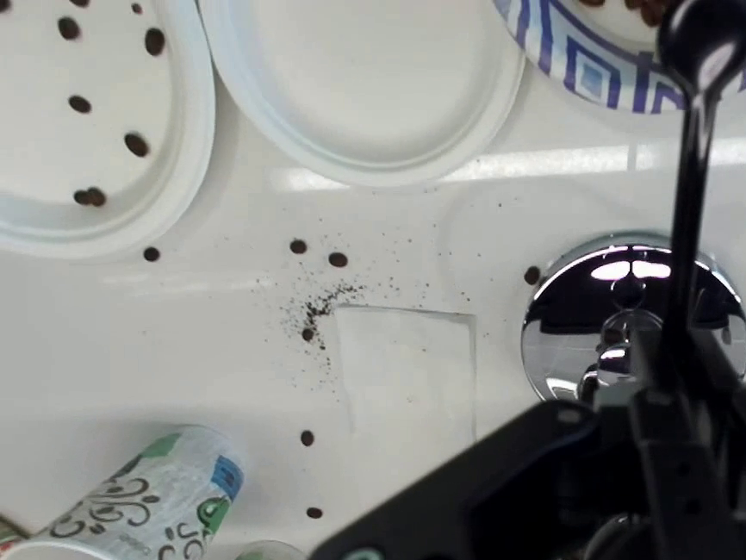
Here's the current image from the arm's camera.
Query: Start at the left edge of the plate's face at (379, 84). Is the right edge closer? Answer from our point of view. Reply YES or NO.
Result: YES
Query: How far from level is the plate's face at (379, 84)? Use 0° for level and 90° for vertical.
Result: 2 deg.
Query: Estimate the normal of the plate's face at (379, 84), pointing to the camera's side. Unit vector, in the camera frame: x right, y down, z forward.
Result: x=-0.33, y=0.37, z=-0.87
